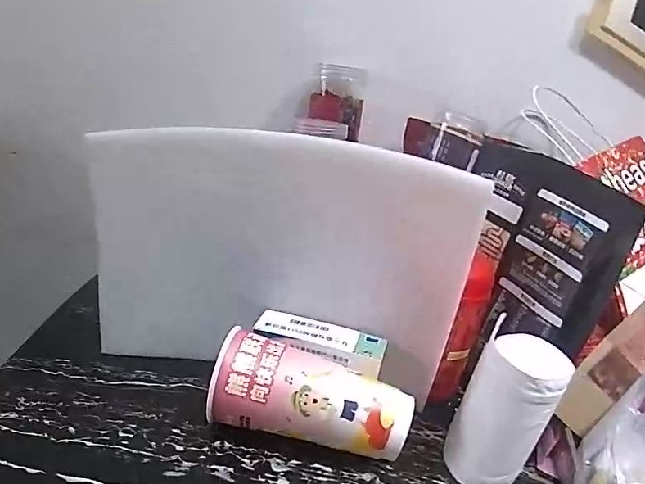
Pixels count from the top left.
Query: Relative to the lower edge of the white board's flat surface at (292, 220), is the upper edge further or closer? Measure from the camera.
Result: closer
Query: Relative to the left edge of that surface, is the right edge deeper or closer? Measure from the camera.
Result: closer
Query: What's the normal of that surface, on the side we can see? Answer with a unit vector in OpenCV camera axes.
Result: x=-0.20, y=0.38, z=-0.90
